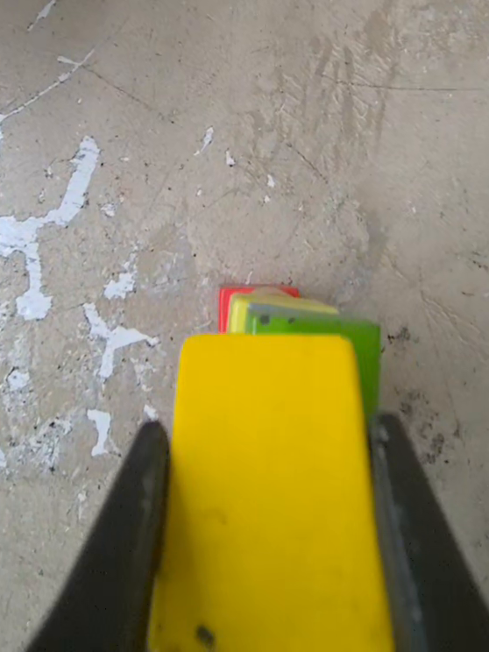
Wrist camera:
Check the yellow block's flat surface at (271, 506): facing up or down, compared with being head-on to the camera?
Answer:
Up
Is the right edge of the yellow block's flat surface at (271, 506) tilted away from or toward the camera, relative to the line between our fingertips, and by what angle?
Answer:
0°
